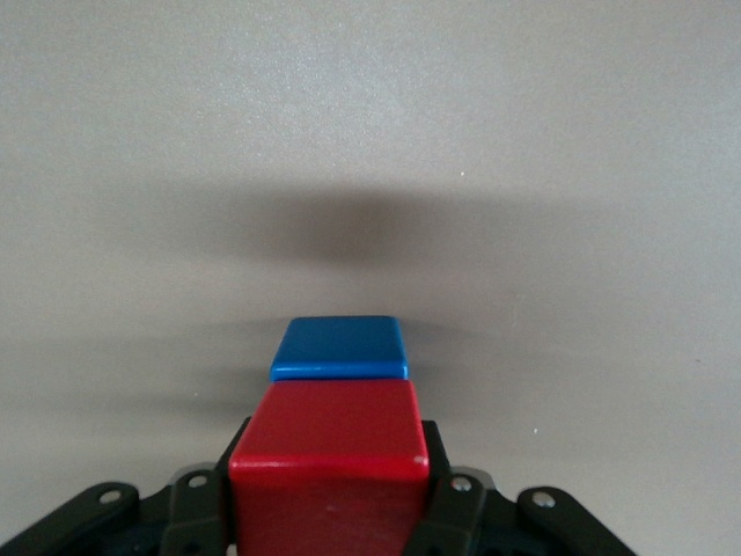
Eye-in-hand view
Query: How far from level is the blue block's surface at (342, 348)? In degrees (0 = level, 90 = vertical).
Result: 90°
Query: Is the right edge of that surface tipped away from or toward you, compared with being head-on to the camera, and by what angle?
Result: Toward by 2°
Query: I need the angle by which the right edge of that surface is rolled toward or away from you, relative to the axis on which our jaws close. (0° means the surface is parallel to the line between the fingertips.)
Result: Away by 1°
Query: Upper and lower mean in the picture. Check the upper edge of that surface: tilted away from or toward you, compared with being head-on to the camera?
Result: Away
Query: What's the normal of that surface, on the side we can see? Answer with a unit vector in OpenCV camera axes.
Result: x=0.01, y=-0.96, z=-0.26
